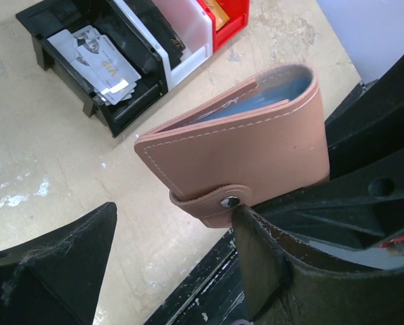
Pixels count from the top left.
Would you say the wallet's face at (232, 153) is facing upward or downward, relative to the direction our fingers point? Down
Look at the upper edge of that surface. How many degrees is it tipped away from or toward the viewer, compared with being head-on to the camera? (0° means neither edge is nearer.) Toward by 54°
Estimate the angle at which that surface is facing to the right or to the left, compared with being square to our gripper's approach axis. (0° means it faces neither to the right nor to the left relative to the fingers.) Right by 2°
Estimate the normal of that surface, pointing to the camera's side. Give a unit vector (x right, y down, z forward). x=0.06, y=0.82, z=-0.57
